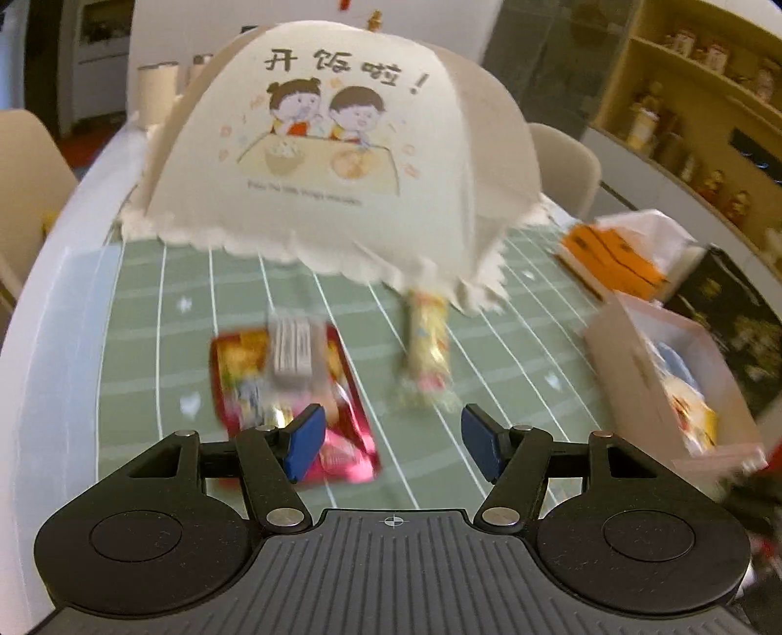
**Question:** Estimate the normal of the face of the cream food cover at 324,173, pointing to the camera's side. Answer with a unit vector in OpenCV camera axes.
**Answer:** [0.10, 0.18, -0.98]

